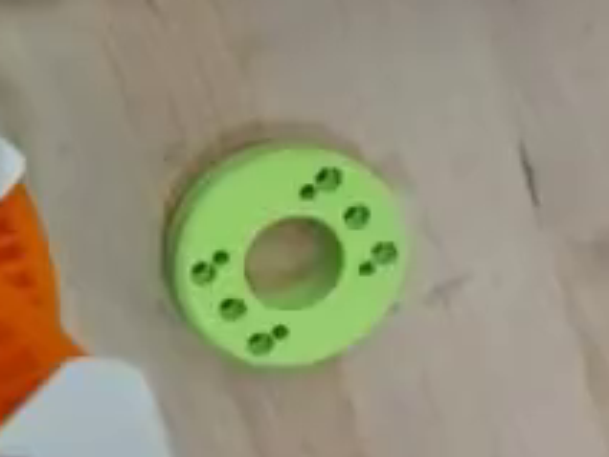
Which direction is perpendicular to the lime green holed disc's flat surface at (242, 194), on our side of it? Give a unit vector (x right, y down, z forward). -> (0.37, 0.29, -0.88)
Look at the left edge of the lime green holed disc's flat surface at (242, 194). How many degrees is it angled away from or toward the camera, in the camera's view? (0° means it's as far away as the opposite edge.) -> 19° toward
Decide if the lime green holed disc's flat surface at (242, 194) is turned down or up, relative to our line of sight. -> down
